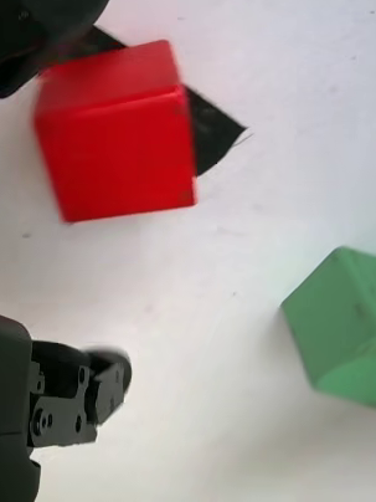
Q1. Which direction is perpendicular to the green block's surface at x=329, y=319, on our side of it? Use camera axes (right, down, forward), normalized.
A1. [-0.89, -0.23, -0.38]

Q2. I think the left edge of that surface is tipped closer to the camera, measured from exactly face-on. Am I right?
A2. no

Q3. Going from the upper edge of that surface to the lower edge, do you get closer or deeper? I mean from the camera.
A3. closer

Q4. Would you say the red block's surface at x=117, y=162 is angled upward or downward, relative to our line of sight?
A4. downward

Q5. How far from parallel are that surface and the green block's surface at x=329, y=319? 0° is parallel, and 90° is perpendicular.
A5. 87°

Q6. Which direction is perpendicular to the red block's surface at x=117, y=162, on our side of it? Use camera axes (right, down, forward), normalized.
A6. [0.06, 0.71, -0.70]

